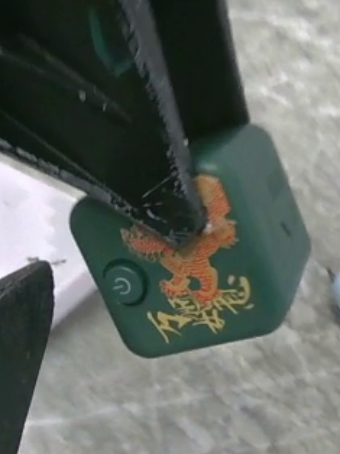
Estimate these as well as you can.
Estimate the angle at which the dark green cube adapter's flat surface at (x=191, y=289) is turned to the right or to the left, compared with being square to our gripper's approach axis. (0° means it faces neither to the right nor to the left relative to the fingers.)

Left by 15°

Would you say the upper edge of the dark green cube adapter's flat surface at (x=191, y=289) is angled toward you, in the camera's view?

Yes

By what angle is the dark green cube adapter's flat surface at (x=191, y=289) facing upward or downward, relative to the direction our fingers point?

Up by 31°

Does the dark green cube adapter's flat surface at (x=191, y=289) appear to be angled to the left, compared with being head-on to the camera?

Yes

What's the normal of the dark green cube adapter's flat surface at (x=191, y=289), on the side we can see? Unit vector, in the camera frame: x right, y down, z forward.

(-0.32, 0.36, -0.88)

